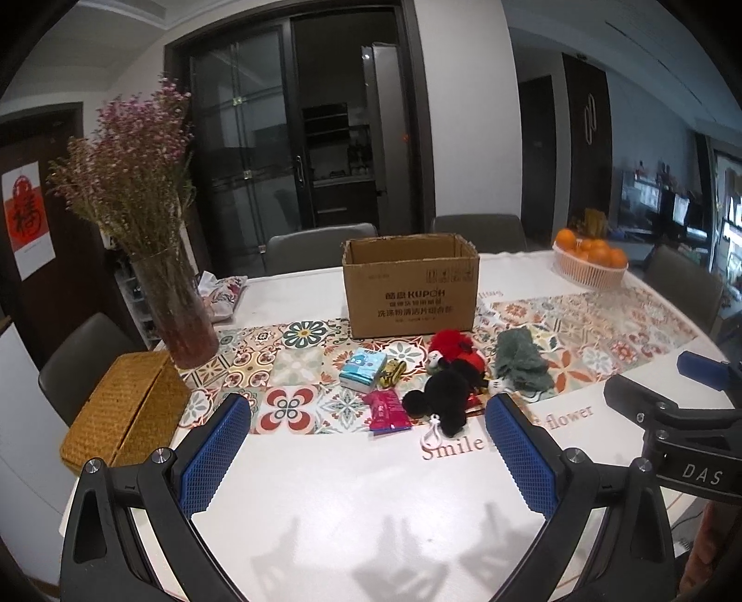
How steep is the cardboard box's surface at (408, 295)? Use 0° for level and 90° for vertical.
89°
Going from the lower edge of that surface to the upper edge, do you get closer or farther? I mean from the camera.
Closer
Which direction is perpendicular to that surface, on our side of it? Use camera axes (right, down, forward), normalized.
[-0.01, 0.51, -0.86]
